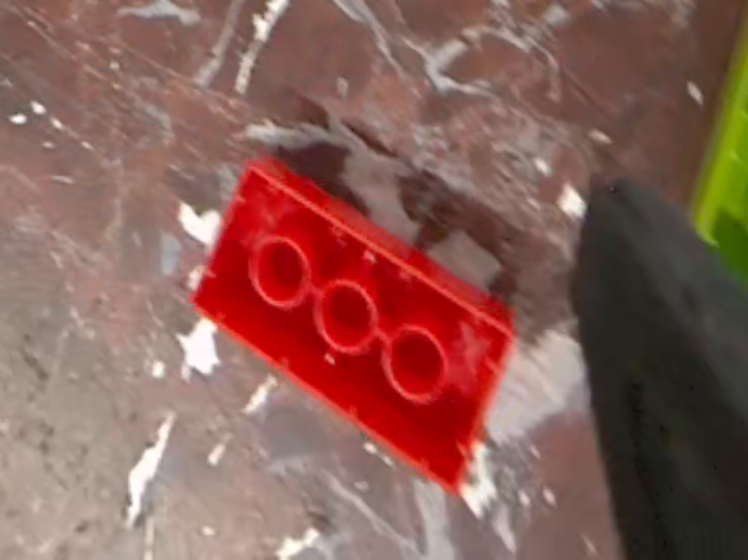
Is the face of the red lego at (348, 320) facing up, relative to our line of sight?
No.
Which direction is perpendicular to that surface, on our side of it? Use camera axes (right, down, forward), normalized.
x=-0.10, y=0.16, z=-0.98
